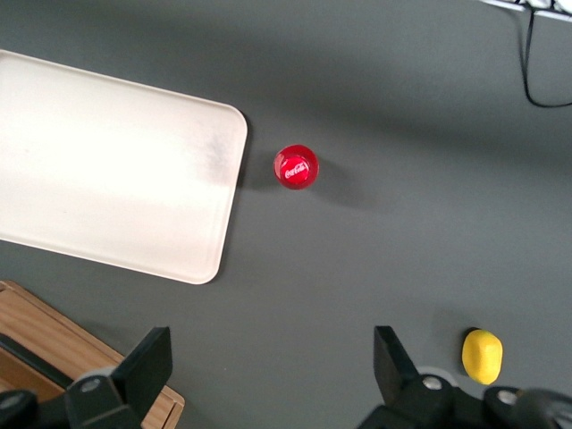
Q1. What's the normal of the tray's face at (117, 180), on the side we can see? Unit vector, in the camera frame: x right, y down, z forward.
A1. [-0.01, 0.16, -0.99]

